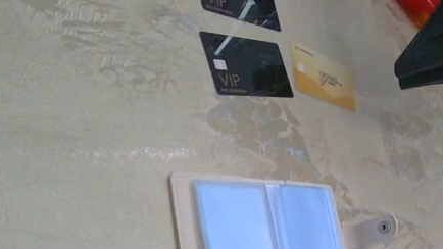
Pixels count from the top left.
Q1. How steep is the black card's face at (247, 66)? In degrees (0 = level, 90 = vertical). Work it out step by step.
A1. Normal (right, down, forward): [0.51, -0.43, -0.74]
Up: [0.51, -0.43, -0.75]
Result: 0°

